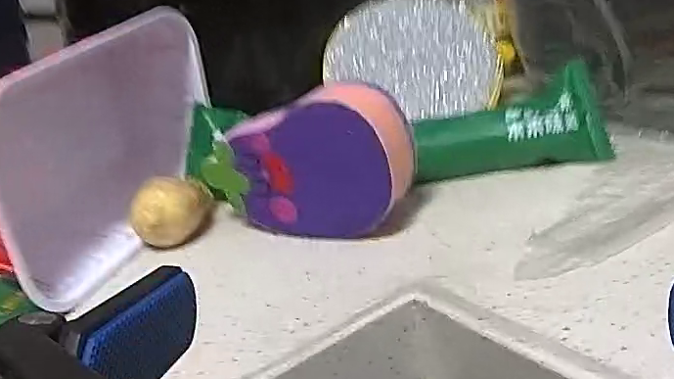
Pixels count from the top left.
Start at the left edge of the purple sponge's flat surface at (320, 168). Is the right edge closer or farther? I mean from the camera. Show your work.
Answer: Normal (right, down, forward): (-0.48, 0.44, -0.76)
Result: closer
